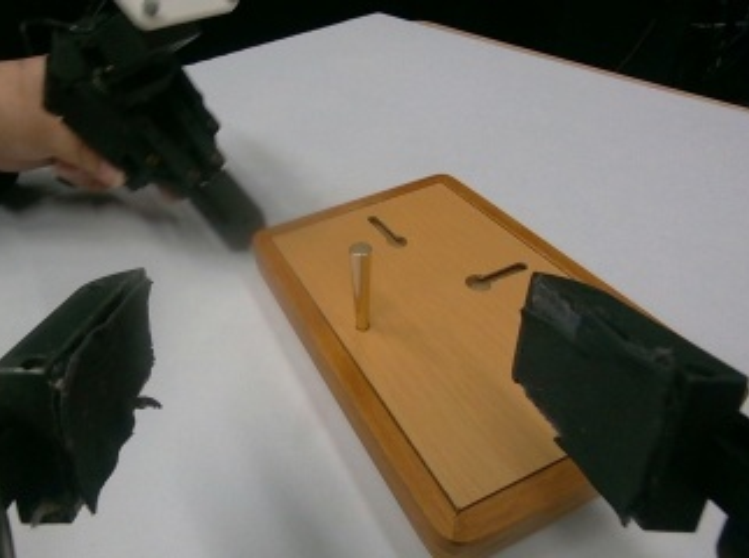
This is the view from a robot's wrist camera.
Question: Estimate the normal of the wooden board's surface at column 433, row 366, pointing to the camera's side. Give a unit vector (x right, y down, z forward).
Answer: x=0.03, y=-0.76, z=-0.65

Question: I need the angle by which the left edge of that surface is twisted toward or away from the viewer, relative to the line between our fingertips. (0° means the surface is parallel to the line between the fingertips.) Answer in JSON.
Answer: {"direction": "away", "degrees": 6}

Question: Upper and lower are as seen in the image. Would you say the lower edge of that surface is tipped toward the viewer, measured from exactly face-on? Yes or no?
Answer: Yes.

